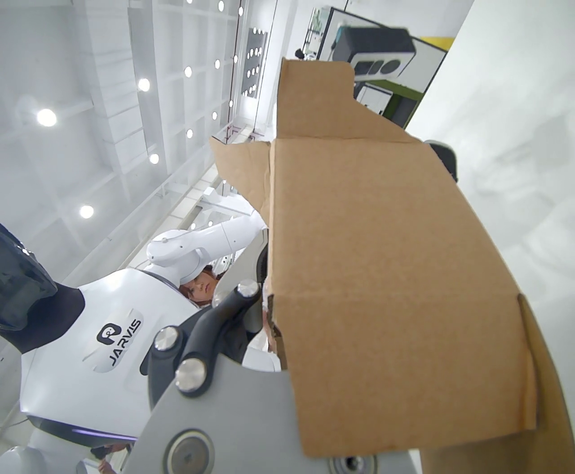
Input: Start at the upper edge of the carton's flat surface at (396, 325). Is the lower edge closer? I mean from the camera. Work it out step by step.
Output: Normal (right, down, forward): (0.02, -0.48, -0.88)
Result: yep
